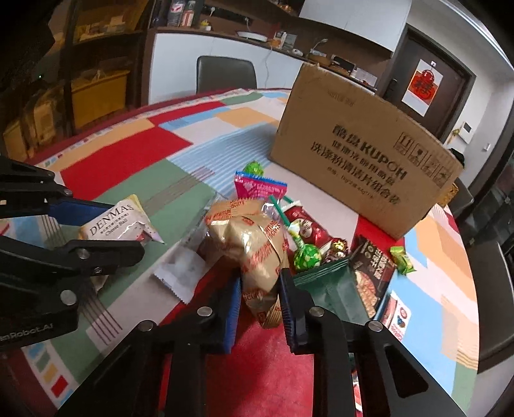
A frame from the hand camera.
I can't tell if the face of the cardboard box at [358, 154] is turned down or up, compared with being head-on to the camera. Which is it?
Down.

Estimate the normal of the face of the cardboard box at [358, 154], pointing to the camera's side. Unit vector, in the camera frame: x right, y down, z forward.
x=-0.53, y=0.54, z=-0.66

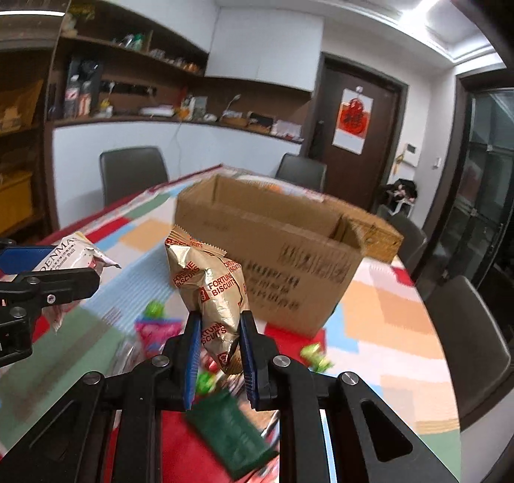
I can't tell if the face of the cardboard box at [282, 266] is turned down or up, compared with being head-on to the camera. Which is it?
Down.

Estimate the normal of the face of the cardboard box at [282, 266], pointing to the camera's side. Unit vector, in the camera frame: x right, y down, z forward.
x=-0.22, y=0.44, z=-0.87

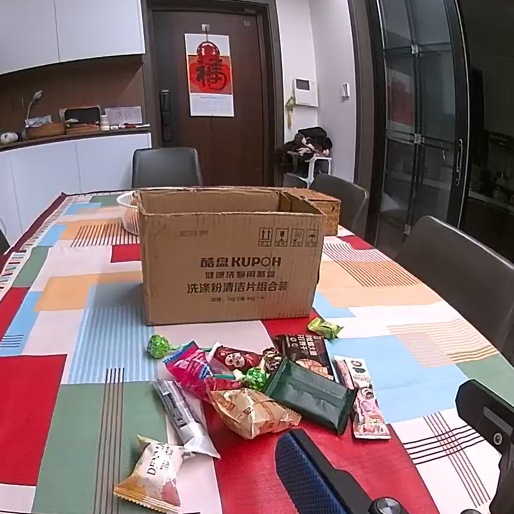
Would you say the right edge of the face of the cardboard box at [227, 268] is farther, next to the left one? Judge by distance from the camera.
Yep.

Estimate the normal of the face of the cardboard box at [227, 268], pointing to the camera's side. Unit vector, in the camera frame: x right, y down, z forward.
x=0.30, y=0.39, z=-0.87

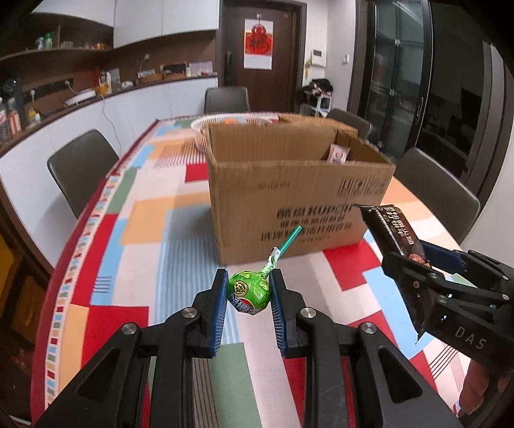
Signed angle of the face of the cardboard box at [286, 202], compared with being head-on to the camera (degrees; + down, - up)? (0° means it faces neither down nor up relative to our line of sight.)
40

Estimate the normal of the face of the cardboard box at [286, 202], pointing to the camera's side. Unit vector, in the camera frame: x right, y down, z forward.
x=0.21, y=0.65, z=-0.73

